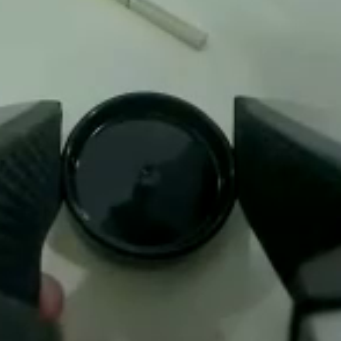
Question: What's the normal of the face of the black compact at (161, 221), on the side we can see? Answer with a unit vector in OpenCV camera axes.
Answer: x=0.14, y=-0.15, z=-0.98

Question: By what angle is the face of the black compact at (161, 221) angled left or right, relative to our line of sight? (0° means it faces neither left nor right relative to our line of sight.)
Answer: right by 7°

